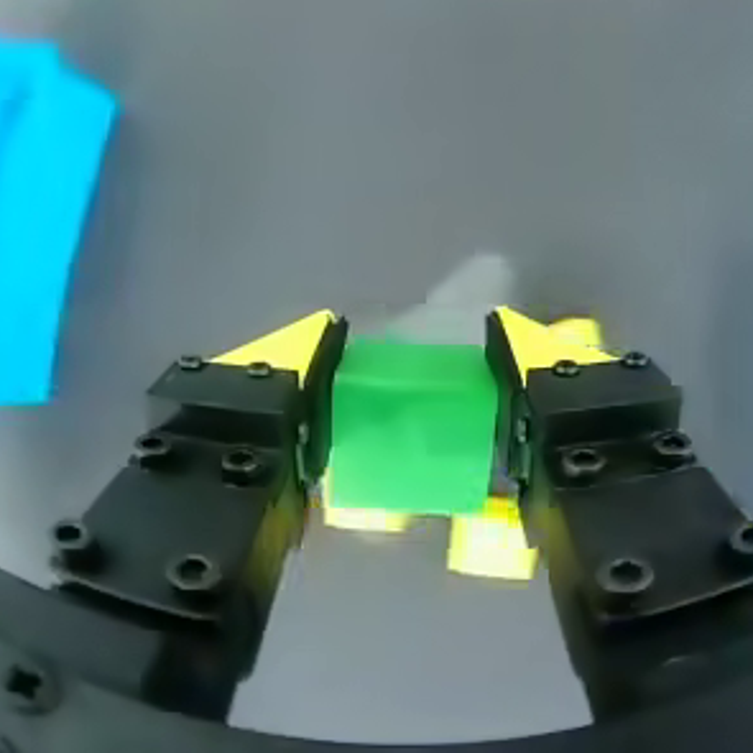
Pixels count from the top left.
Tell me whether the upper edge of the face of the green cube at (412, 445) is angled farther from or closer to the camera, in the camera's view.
Closer
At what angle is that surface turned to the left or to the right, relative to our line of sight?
5° left
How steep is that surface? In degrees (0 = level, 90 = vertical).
23°
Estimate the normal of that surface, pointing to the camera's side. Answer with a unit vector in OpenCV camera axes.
(-0.14, 0.47, -0.87)
